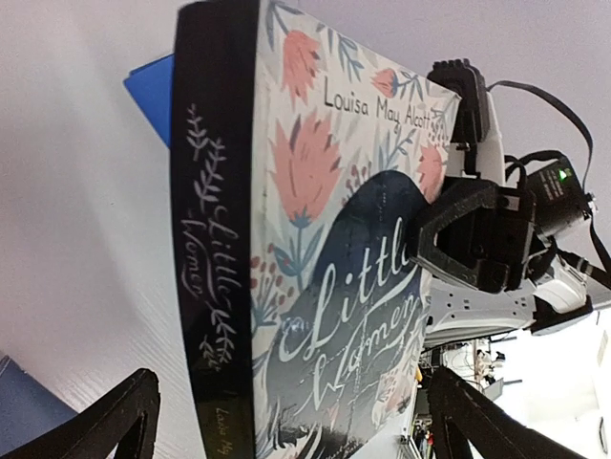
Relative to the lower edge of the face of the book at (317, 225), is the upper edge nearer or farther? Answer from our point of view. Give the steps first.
Normal (right, down, forward): [0.76, 0.19, -0.62]
Result: Nearer
